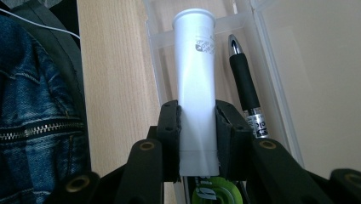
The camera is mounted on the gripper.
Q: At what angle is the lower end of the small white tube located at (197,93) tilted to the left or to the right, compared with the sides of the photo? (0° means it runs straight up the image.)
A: 2 degrees to the right.
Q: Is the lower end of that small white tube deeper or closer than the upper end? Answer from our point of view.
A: Closer.
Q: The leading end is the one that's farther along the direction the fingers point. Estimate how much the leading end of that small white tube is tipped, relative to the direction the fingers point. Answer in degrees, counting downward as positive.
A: -65
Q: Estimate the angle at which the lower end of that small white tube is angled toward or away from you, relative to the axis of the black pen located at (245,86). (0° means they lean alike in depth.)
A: 0 degrees.
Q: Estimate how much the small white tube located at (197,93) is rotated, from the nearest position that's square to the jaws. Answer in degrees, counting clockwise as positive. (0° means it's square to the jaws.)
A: -2
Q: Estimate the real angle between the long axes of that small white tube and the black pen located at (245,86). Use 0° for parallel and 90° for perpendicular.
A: 12 degrees.
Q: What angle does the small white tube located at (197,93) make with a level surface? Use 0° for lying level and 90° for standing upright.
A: 2 degrees.
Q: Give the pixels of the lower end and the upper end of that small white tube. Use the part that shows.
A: (200,175) and (194,8)
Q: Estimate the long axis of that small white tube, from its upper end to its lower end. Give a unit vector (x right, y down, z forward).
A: [0.02, 0.99, -0.13]
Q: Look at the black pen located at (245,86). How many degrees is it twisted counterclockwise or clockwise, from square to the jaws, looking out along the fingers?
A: 15 degrees counterclockwise.
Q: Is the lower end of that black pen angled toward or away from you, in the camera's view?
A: Toward me.
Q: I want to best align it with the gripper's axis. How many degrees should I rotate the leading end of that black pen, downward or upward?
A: Turn it 63 degrees downward.
